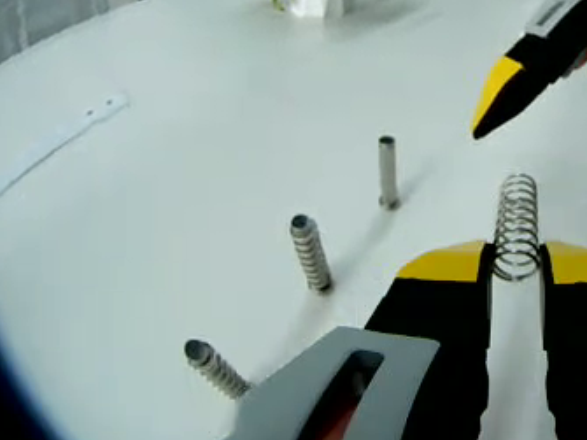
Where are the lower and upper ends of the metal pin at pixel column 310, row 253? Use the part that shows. column 324, row 292 and column 298, row 214
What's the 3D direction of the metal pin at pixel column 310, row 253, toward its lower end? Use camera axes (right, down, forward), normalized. (0.19, 0.69, 0.70)
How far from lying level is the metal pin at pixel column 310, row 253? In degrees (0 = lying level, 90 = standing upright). 90 deg
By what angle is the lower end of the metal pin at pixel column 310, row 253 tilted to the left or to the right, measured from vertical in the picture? 18 deg right
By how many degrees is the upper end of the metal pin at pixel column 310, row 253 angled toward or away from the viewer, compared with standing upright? 0 deg
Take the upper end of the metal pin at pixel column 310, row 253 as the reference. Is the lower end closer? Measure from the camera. No
